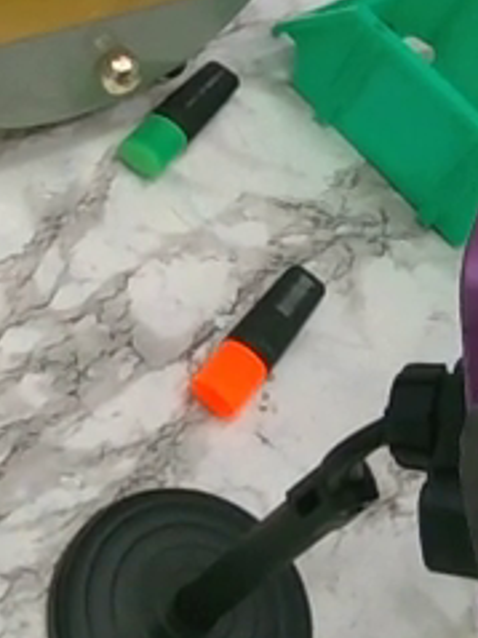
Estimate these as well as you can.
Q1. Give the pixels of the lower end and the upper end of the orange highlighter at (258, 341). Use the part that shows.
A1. (206, 407) and (310, 274)

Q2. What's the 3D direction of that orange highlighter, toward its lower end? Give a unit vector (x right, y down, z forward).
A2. [-0.47, 0.57, -0.67]

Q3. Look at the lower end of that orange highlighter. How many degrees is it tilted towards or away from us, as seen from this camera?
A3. 42° towards us

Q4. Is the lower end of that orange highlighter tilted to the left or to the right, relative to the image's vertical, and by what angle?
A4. 38° to the left

